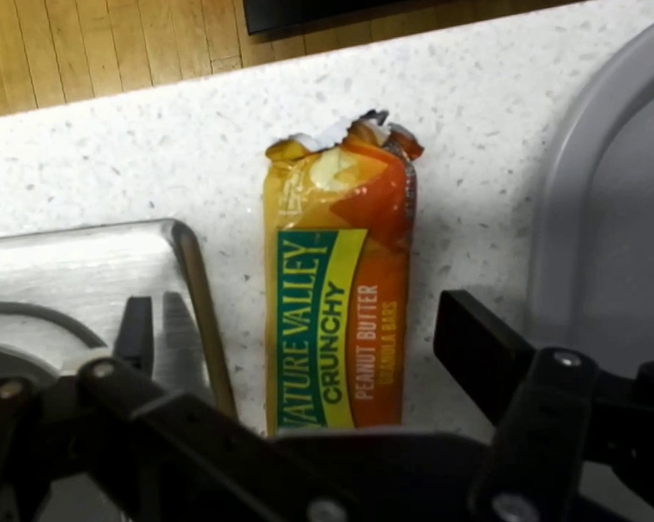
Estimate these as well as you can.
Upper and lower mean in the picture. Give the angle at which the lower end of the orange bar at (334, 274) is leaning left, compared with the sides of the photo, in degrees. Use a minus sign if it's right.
1
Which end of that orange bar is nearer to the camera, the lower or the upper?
upper
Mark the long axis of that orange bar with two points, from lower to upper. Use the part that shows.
(331, 442) and (337, 110)
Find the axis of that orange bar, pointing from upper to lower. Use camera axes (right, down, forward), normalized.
[-0.02, 0.99, 0.12]
